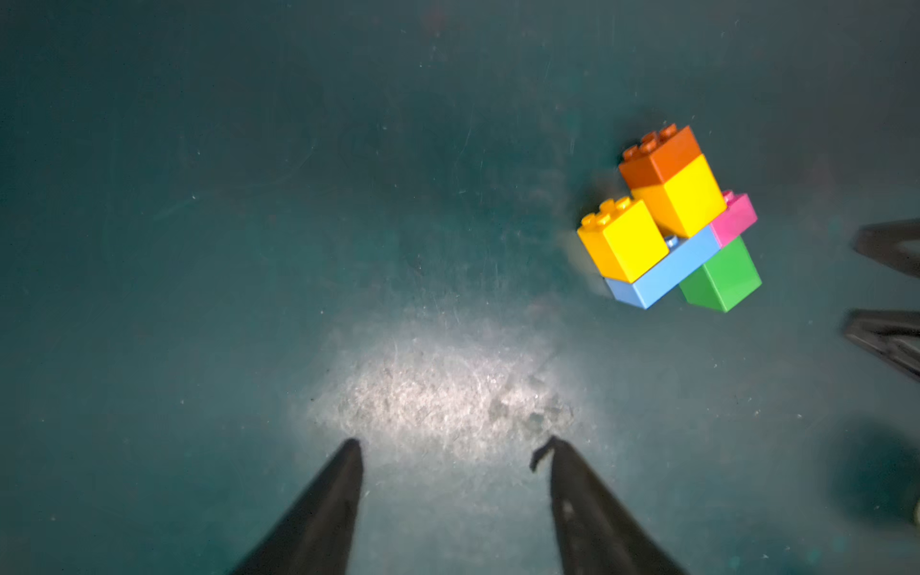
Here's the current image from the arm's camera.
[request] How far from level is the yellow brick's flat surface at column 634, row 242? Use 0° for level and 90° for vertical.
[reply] 7°
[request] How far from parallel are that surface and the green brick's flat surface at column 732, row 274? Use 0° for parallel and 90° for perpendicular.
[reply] 5°
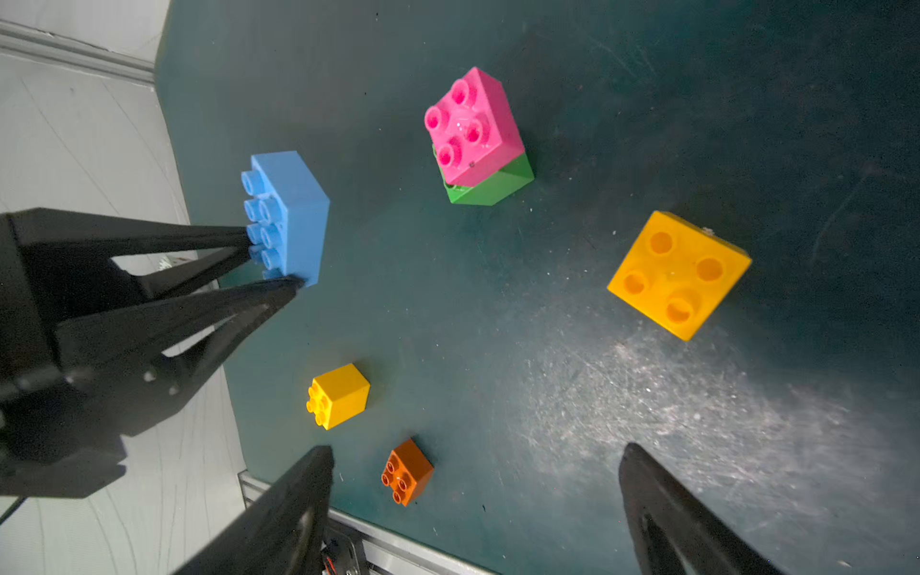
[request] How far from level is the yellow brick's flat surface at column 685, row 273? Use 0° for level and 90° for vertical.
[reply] 2°
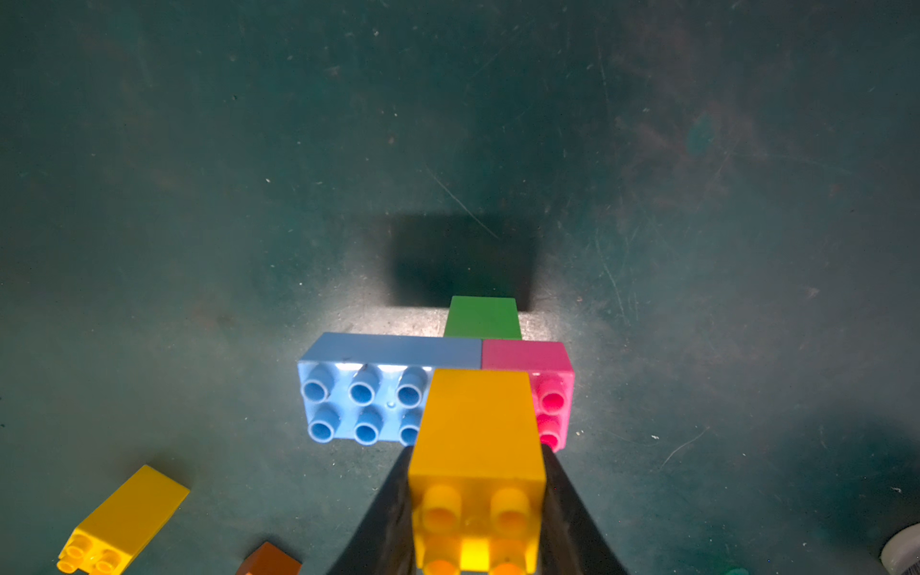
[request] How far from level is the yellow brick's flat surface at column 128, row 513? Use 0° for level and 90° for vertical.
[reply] 88°
